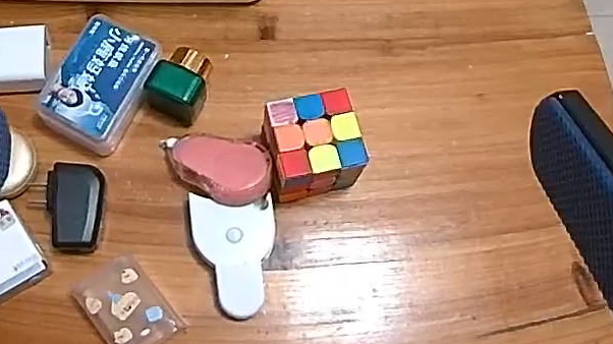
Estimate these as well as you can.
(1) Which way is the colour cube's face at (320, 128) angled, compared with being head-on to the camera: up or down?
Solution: Up
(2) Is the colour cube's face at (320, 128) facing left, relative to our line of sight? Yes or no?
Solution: No
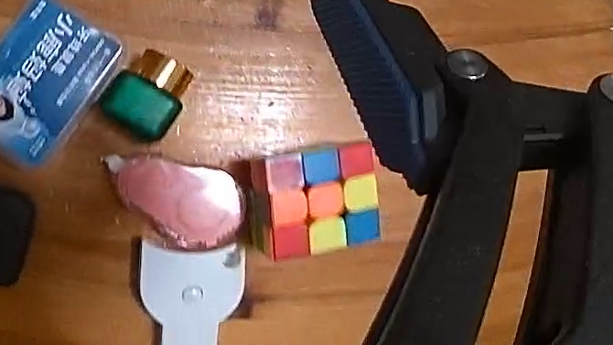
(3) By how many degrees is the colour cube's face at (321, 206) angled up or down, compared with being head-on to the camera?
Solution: Down by 7°
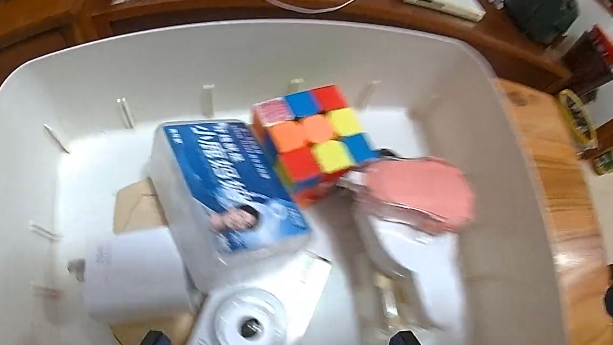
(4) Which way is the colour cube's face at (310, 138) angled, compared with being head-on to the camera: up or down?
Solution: Up
